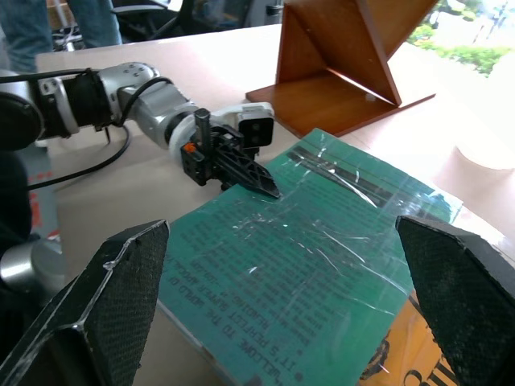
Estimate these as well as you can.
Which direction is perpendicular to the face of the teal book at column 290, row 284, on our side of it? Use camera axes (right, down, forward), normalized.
x=0.03, y=-0.73, z=-0.69

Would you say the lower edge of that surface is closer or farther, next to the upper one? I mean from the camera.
Closer.

